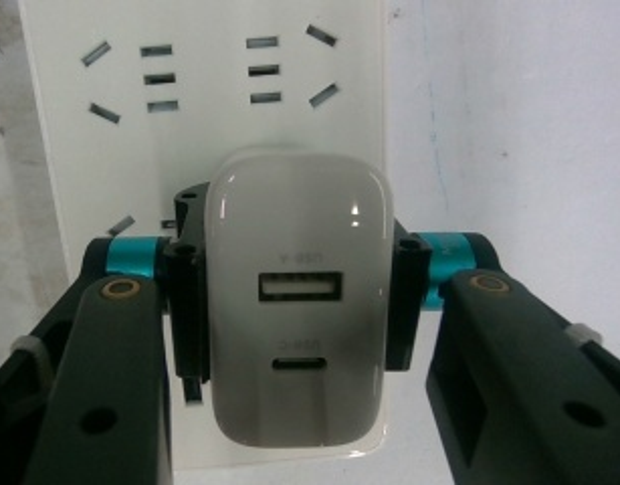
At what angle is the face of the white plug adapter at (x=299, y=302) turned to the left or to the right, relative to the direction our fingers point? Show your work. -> Normal (right, down, forward): (0.13, 0.26, -0.96)
Fingers: (-0.15, -0.31, 0.94)
Result: 1° left
